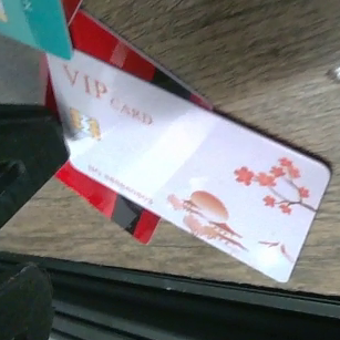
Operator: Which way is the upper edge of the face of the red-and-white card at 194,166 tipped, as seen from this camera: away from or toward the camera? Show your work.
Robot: Normal (right, down, forward): [-0.58, 0.61, -0.54]
Result: Toward.
